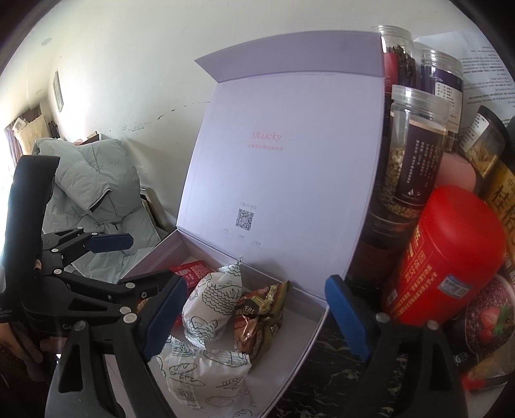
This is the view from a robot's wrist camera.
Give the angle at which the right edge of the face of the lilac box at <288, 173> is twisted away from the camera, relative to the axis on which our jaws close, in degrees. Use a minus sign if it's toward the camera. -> -31
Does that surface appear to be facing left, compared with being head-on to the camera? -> yes
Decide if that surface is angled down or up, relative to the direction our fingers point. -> up
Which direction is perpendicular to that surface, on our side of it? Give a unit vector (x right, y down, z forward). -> x=-0.51, y=-0.06, z=-0.86
